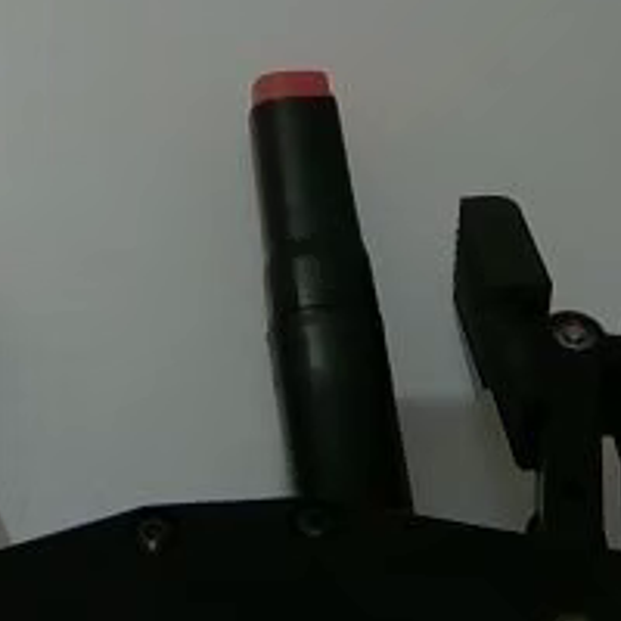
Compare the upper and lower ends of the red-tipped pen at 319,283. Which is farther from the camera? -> The upper end
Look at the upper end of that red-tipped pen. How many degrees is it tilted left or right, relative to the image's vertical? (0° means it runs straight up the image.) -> Left by 8 deg
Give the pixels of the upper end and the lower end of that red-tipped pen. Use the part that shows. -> 289,72 and 353,518
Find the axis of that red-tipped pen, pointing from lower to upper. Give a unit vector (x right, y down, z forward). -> [-0.12, -0.94, 0.31]
